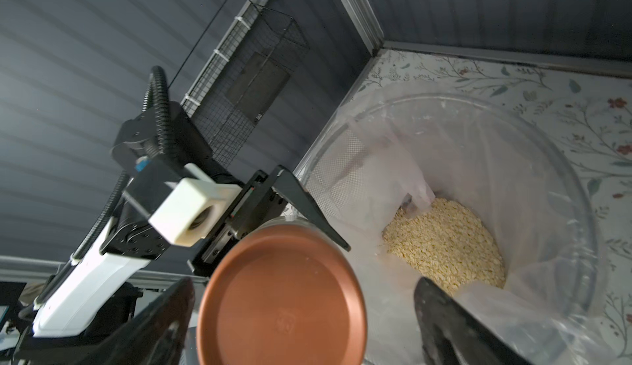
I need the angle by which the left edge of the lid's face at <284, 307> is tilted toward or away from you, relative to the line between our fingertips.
1° away

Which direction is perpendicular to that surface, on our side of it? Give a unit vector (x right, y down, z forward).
(0.02, -0.06, -1.00)

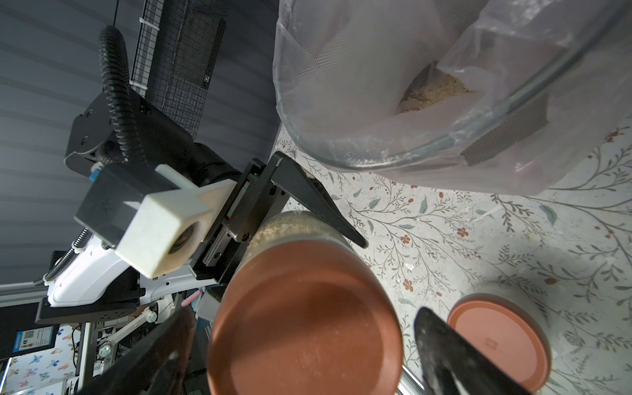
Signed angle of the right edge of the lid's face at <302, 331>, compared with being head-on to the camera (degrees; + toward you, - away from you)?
-6

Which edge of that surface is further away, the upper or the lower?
Lower

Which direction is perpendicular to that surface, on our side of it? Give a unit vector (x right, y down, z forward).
(0.13, 0.14, -0.98)

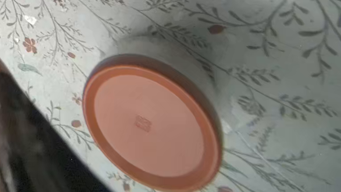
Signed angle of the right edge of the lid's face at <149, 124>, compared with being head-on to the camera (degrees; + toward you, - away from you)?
8

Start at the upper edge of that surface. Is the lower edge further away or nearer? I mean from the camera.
Further away

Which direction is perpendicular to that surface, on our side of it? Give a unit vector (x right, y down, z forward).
(-0.07, 0.34, -0.94)

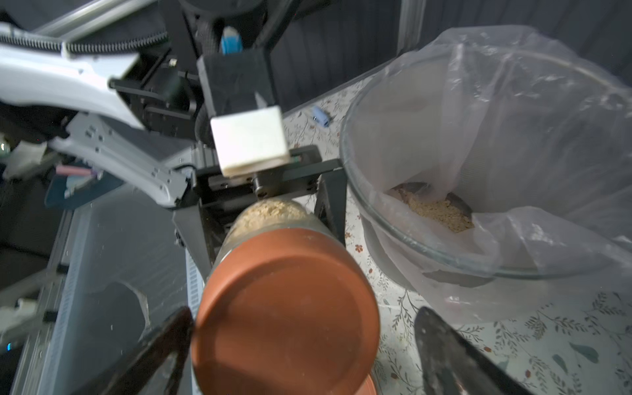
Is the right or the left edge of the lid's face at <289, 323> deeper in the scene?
Right

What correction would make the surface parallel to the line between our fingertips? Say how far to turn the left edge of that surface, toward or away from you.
Turn it 11° away from me

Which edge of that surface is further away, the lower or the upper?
Lower

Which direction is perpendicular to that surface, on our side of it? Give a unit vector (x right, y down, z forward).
(0.23, 0.19, -0.95)

